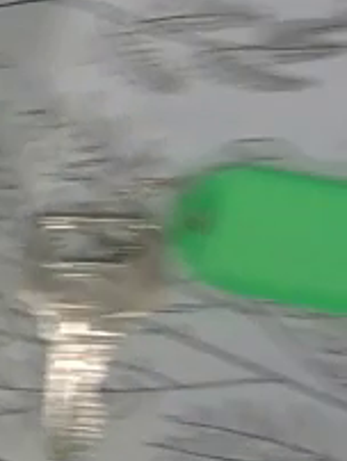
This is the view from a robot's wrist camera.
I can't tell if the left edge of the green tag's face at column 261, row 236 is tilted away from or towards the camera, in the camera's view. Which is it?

towards

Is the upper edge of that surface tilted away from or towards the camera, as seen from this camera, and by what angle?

towards by 21 degrees

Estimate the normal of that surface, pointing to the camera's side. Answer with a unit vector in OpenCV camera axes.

(0.21, 0.34, -0.92)

